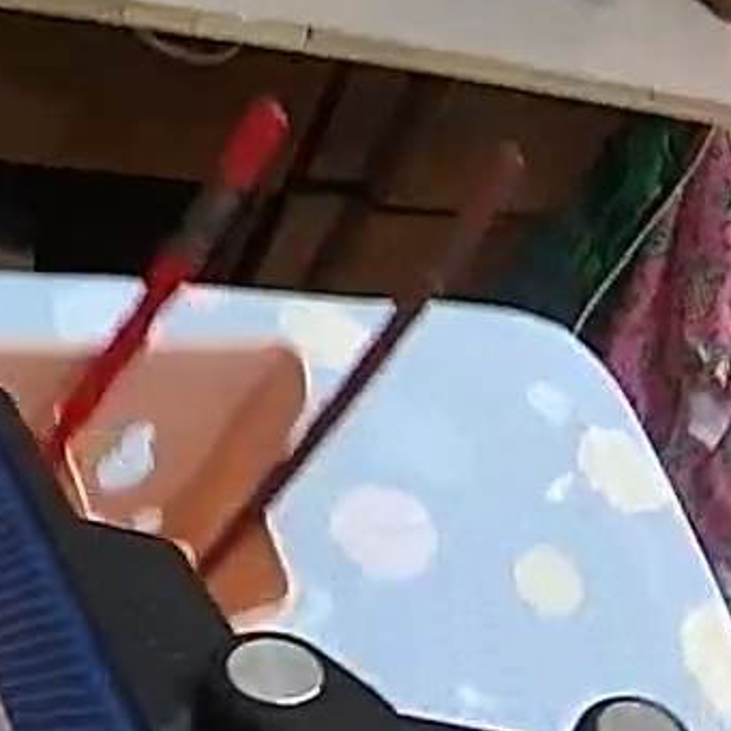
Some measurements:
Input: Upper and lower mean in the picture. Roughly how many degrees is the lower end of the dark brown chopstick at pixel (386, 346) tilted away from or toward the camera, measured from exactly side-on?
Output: 3° away from the camera
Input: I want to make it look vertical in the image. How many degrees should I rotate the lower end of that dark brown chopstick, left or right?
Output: Turn it 37° right
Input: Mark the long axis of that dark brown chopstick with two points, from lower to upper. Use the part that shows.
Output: (235, 529) and (523, 152)
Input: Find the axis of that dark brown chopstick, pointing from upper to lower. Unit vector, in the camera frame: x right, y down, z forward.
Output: (-0.63, 0.77, 0.06)
